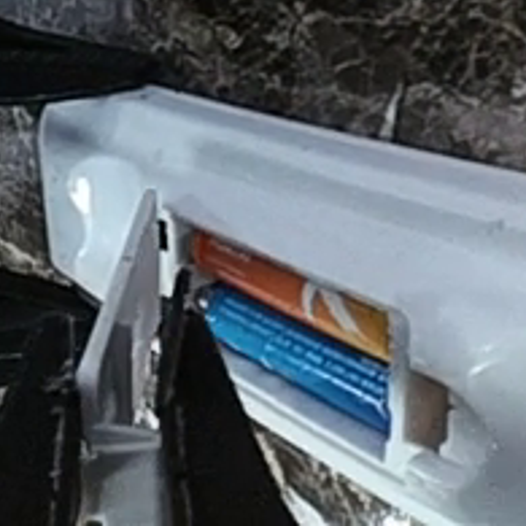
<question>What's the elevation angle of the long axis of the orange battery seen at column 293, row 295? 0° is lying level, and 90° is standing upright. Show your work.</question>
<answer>Ends: right column 397, row 342; left column 190, row 245
Axis, left to right (right, down, forward): x=0.65, y=0.31, z=-0.70
Up: x=-0.78, y=0.25, z=-0.57
Result: 2°</answer>
